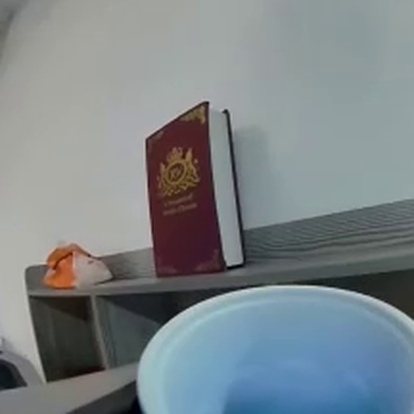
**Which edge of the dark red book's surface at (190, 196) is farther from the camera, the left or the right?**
The left edge.

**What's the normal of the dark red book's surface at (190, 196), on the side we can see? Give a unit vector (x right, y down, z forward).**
x=-0.76, y=-0.04, z=-0.65

